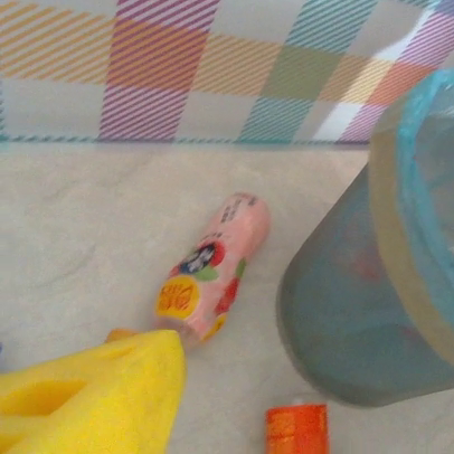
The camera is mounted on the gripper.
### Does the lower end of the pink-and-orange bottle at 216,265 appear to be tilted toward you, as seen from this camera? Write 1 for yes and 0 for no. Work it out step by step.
Ends: lower 172,340; upper 256,196
Axis, upper to lower (right, down, forward): x=-0.41, y=0.70, z=-0.58
Result: 1

